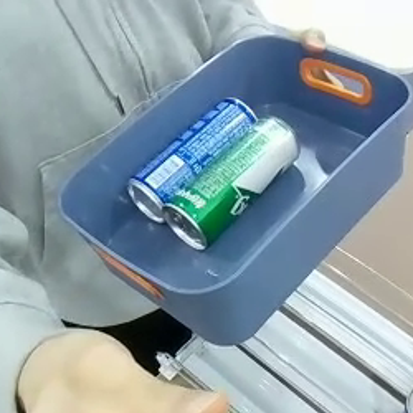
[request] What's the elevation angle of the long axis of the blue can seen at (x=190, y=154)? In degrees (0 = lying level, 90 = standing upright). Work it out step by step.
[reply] Ends: right (x=248, y=105); left (x=135, y=204)
Axis, left to right (right, down, forward): (0.66, -0.64, 0.38)
Up: (-0.18, -0.64, -0.75)
Result: 0 degrees
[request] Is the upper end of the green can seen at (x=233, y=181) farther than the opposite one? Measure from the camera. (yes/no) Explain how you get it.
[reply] Ends: upper (x=288, y=126); lower (x=179, y=237)
Axis, lower to upper (right, down, forward): (0.64, -0.67, 0.37)
Result: Yes
